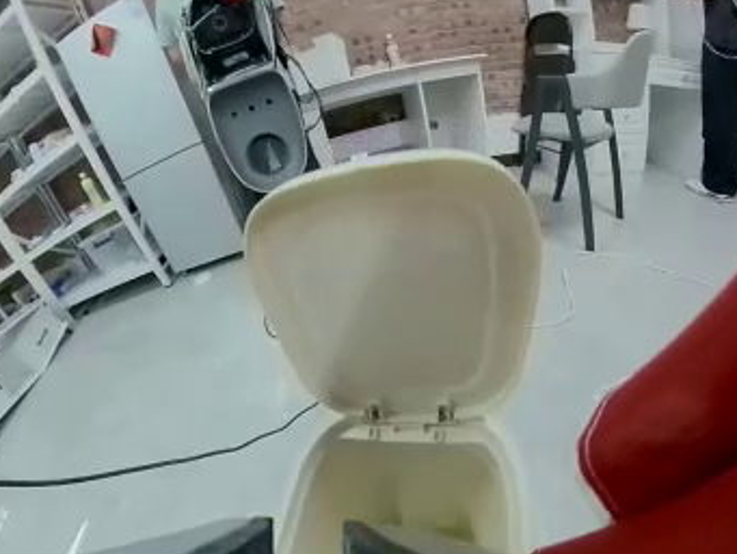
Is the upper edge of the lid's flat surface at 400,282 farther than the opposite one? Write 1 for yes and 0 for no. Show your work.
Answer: Normal (right, down, forward): (-0.10, 0.61, -0.79)
Result: 0
